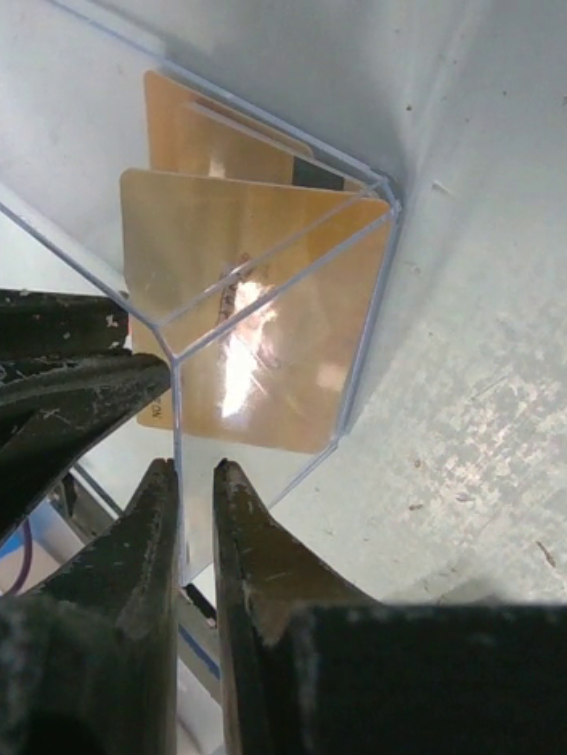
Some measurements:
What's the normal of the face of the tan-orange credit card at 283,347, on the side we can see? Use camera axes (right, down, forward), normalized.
[0.12, 0.77, -0.63]
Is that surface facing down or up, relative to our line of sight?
Down
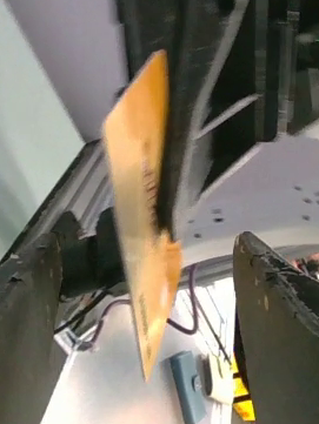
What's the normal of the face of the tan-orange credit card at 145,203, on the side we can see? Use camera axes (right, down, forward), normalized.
[0.96, 0.05, -0.27]
